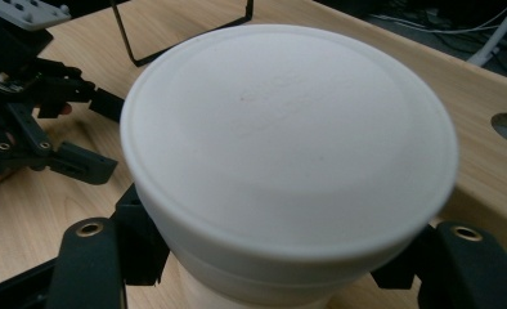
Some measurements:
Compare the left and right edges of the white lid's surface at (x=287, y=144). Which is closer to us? left
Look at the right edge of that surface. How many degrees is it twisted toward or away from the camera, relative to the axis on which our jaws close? away by 1°
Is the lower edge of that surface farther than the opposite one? no
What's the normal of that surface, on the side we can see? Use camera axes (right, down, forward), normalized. x=0.07, y=-0.57, z=-0.82
